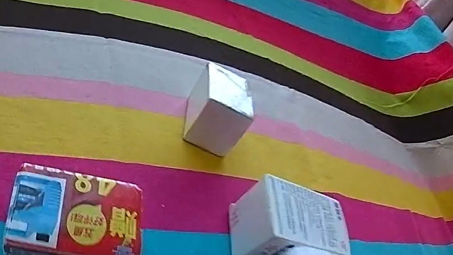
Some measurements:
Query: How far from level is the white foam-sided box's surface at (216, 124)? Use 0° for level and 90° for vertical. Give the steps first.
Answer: Normal (right, down, forward): [0.03, 0.61, -0.79]
Up: [0.51, -0.63, -0.59]
Result: 84°
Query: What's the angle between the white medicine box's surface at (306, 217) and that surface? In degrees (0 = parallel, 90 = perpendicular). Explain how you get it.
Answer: Normal (right, down, forward): [0.49, -0.63, -0.60]
Other normal: [0.03, 0.61, -0.79]
Result: 84°
